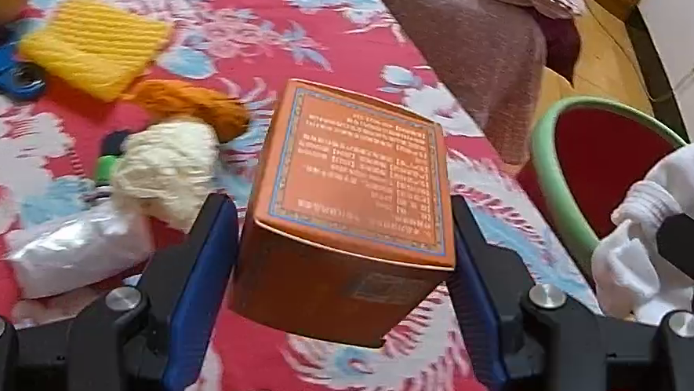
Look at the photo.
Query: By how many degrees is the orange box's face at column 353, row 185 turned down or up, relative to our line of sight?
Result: 34 deg up
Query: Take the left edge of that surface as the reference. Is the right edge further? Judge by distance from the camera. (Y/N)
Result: Y
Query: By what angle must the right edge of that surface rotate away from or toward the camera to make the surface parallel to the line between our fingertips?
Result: Turn it 15 deg toward the camera
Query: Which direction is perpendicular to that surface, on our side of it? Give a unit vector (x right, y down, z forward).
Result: (0.28, -0.52, -0.81)
